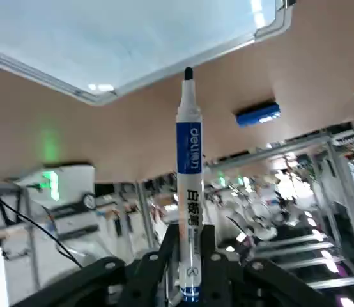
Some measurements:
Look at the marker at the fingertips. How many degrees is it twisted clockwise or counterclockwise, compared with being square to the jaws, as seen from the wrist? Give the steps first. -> Ends: upper (188, 67); lower (191, 301)
Axis, lower to upper (right, down, forward): (-0.02, -1.00, -0.09)
Fingers: (0.13, -0.11, 0.99)
Result: 0°
